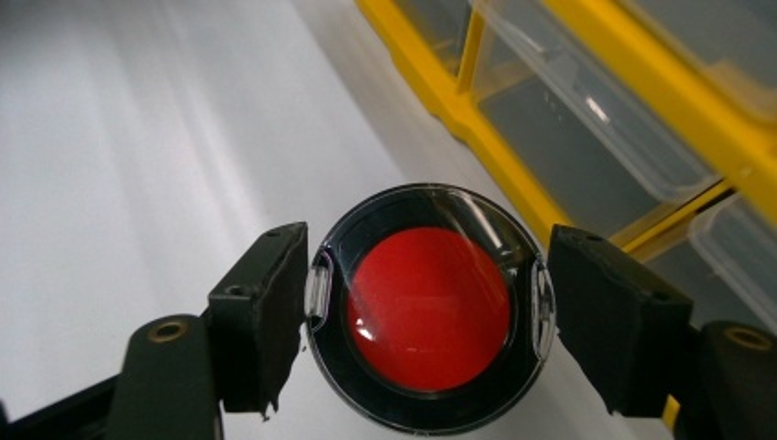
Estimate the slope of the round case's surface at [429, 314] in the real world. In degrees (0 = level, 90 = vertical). 8°
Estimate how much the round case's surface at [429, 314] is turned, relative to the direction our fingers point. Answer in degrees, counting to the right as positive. -5
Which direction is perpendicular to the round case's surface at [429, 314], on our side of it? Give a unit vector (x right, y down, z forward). [-0.06, -0.28, -0.96]
